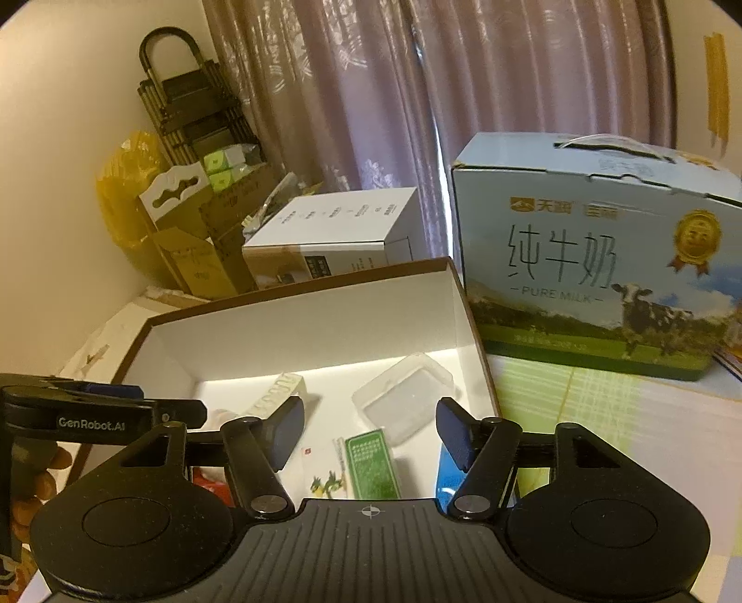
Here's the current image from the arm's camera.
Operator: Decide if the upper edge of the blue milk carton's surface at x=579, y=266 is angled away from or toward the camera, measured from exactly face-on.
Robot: toward the camera
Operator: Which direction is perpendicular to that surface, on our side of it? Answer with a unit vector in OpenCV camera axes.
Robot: (-0.42, 0.64, -0.65)
